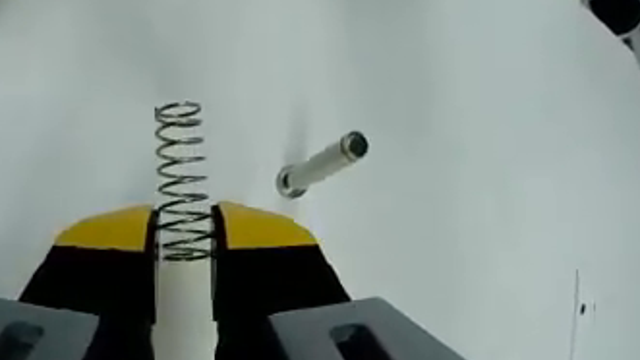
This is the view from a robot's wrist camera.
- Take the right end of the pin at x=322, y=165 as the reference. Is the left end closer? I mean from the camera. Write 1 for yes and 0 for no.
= 0
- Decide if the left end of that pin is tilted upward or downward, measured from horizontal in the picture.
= down
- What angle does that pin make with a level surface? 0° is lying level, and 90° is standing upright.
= 88°
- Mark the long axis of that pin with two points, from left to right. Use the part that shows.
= x=277, y=188 and x=367, y=139
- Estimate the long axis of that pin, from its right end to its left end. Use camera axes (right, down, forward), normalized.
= (-0.52, 0.24, 0.82)
